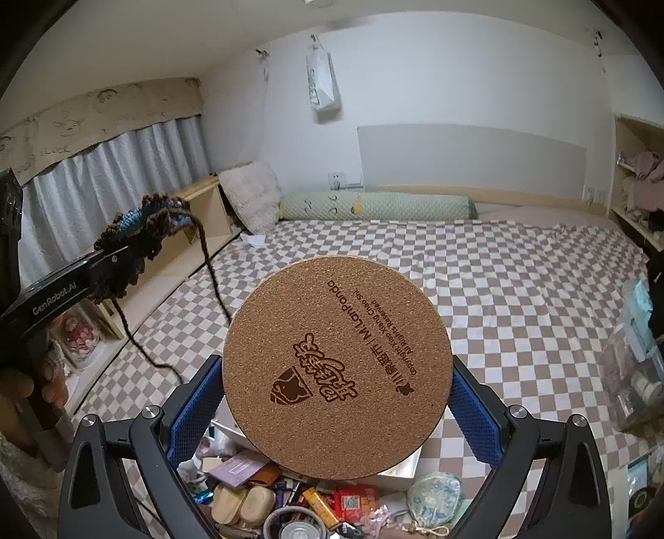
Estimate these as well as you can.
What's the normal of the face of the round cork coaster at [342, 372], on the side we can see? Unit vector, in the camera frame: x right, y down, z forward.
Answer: (-0.06, -0.34, -0.94)
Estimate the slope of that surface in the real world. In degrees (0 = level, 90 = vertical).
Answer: 38 deg
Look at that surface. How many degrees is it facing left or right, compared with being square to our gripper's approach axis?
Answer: 4 deg left
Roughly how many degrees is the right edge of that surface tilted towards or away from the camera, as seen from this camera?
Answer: 1 deg towards the camera
